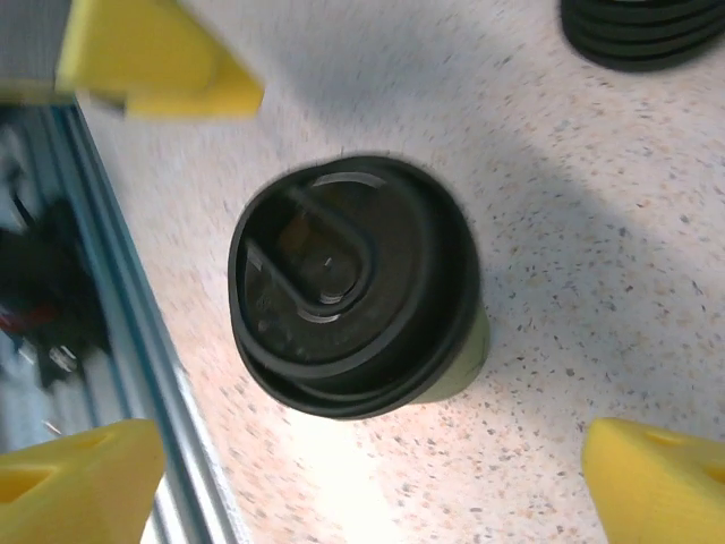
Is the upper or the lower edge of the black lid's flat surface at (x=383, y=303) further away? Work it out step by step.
Normal (right, down, forward): (-0.42, -0.34, -0.84)
Result: upper
